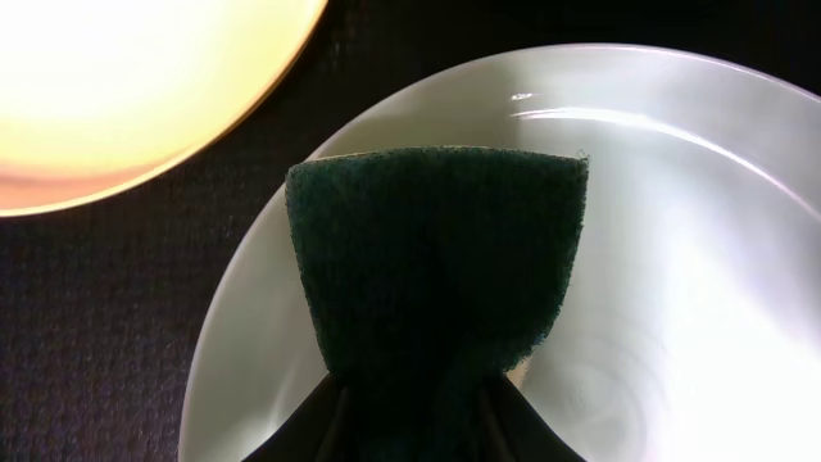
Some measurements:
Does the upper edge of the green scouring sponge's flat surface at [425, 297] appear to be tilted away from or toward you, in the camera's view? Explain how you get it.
Normal (right, down, forward): [0.04, 0.23, -0.97]
Result: Toward me.
